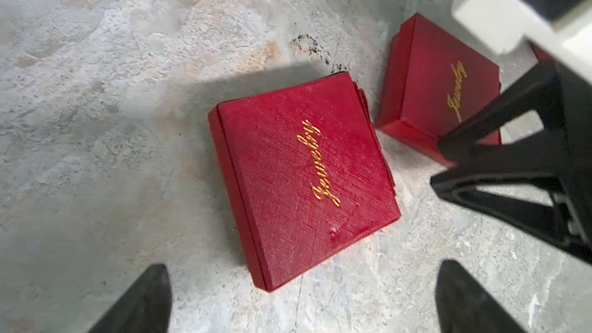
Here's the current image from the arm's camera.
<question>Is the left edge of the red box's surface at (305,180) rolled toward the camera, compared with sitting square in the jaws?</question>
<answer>Yes.</answer>
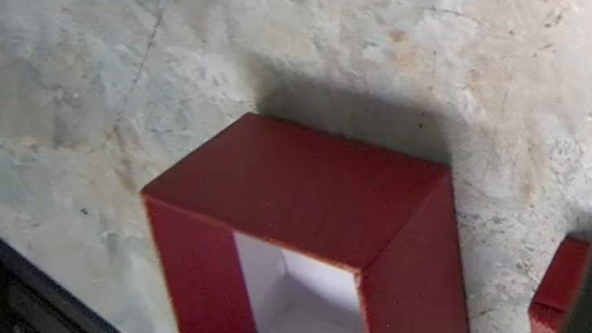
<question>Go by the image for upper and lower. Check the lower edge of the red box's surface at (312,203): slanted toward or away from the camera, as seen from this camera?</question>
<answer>Toward.</answer>
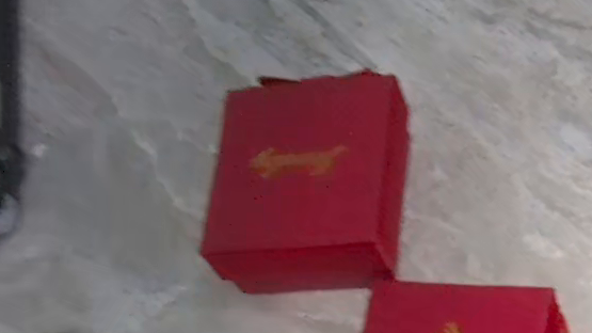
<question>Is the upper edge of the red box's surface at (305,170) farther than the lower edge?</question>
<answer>Yes.</answer>
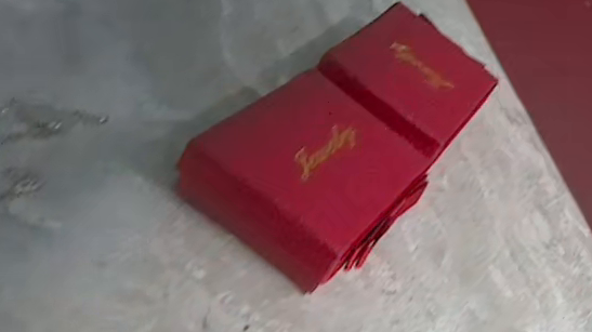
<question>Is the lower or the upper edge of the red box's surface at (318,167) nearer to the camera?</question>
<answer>Lower.</answer>
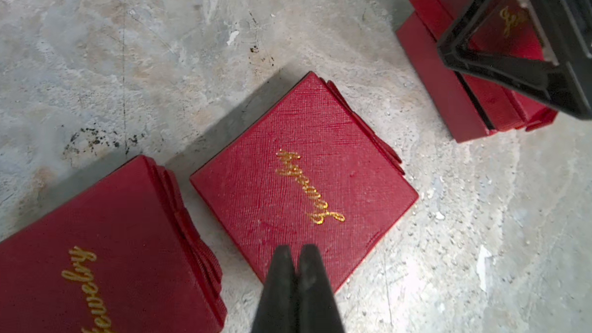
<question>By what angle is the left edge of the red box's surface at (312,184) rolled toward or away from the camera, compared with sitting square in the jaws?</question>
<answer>5° toward.</answer>
